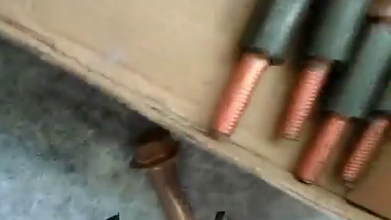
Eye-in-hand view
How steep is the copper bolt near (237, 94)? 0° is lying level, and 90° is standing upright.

1°

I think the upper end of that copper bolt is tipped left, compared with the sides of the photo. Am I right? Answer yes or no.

no

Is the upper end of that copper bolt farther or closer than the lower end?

farther

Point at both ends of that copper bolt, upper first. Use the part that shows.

(257, 53) and (218, 132)

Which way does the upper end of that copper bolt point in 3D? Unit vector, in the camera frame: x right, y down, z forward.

x=0.42, y=-0.90, z=0.11

